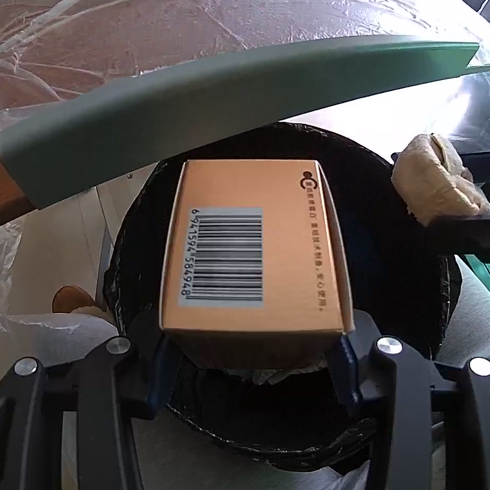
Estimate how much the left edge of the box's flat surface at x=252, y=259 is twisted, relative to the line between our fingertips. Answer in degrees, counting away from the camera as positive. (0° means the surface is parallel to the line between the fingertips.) 1
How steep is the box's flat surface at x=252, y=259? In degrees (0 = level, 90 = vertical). 11°
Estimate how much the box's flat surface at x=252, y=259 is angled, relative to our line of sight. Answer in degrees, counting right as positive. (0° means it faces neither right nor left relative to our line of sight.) 0
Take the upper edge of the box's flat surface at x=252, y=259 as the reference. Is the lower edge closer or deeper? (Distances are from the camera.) closer
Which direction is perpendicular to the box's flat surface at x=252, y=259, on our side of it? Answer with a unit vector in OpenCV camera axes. [-0.02, -0.50, -0.87]
